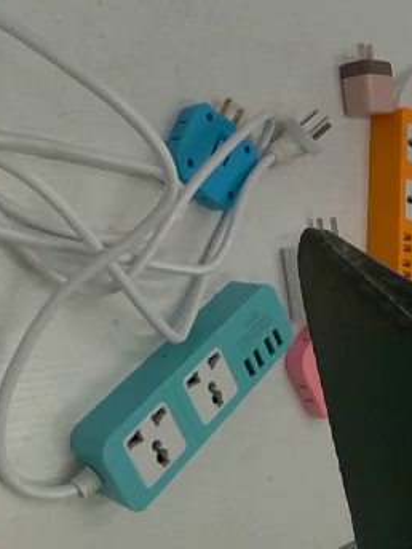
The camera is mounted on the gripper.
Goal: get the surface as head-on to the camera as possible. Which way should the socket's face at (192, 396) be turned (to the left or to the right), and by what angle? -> turn it 41° to the left
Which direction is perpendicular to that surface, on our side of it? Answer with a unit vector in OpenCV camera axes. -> x=0.67, y=0.01, z=-0.74
